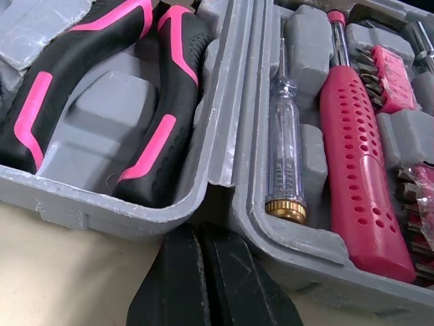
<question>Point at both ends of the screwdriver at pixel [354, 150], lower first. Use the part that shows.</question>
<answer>[376, 283] and [331, 11]</answer>
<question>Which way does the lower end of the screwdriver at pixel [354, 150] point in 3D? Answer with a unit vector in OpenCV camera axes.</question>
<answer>x=-0.12, y=0.71, z=-0.69</answer>
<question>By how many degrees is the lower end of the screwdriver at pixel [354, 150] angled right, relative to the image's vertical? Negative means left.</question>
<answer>9</answer>
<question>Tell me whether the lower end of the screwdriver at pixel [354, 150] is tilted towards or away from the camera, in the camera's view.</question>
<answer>towards</answer>
